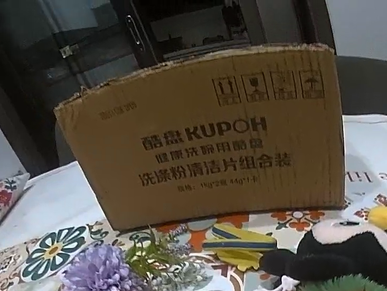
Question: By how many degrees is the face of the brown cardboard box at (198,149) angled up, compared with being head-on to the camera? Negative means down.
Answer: -24

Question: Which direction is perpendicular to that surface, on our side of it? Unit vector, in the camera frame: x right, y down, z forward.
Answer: x=-0.12, y=0.40, z=-0.91

